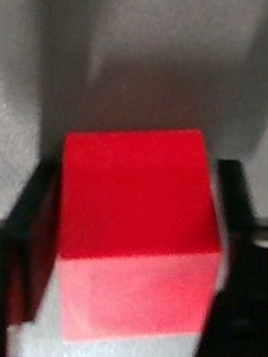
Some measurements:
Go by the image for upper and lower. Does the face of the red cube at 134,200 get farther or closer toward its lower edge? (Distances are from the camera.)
closer

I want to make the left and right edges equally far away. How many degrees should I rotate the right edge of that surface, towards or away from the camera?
turn it 2° towards the camera

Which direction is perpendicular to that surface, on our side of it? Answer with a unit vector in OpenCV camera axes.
x=0.03, y=-0.59, z=-0.81

